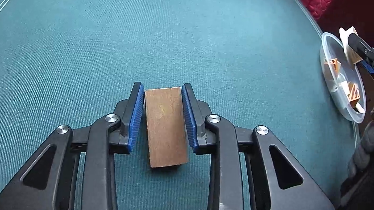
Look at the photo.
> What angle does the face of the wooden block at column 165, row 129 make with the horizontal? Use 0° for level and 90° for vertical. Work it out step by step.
Normal (right, down, forward): (0.24, -0.14, -0.96)
Up: (0.28, -0.31, -0.91)
Result: 10°
